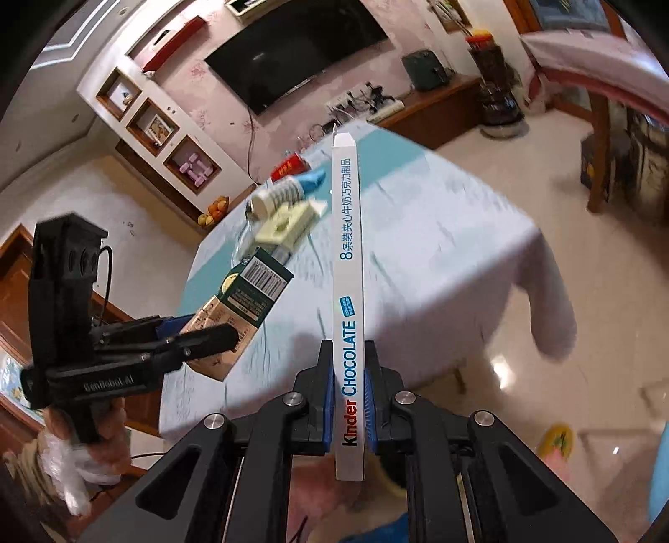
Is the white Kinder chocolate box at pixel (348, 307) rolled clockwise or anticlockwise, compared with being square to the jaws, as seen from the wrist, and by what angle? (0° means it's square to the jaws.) Anticlockwise by 1°
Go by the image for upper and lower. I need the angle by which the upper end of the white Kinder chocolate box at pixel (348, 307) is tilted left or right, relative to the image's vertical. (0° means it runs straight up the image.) Left by 1°
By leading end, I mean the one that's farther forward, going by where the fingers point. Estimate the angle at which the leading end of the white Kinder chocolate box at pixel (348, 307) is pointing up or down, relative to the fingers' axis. Up by 68°
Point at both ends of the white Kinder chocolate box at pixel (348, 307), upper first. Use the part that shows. (346, 132) and (350, 480)
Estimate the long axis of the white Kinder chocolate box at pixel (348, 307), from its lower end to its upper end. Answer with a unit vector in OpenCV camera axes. x=0.00, y=-0.98, z=0.18
